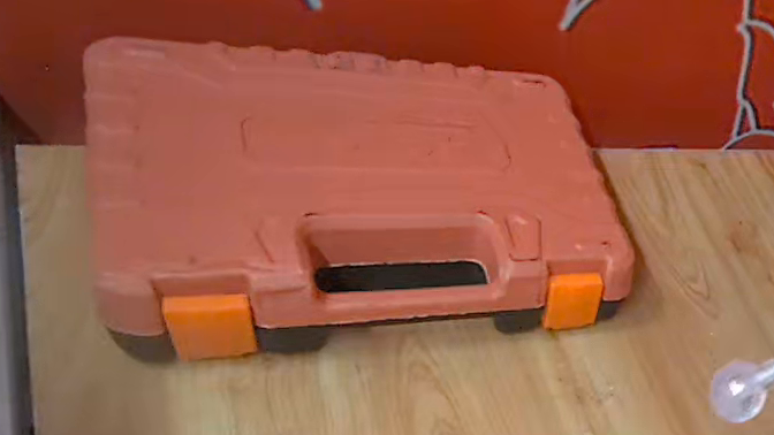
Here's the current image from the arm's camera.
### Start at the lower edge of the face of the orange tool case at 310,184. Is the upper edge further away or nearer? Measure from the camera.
further away

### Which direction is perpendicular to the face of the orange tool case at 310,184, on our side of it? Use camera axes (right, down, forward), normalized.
x=0.02, y=-0.73, z=-0.69

